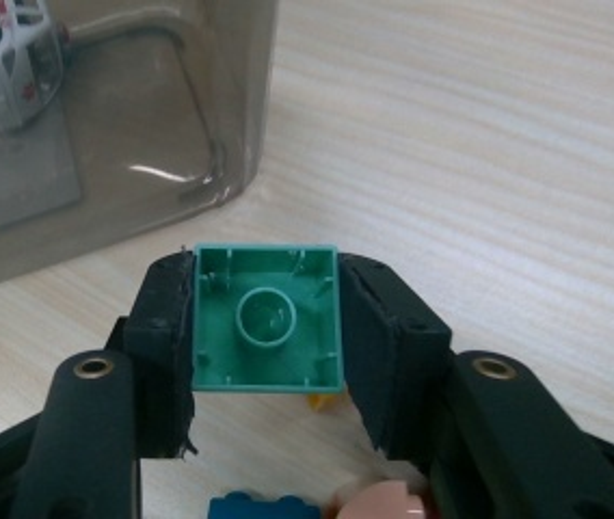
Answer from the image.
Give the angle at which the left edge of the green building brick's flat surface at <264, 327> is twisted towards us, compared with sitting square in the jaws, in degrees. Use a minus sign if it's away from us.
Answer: -6
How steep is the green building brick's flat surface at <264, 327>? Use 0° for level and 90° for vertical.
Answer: 1 degree
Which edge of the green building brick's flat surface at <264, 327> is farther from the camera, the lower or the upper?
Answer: upper
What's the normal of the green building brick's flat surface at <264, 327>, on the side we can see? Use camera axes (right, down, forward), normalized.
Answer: [0.07, -0.38, -0.92]
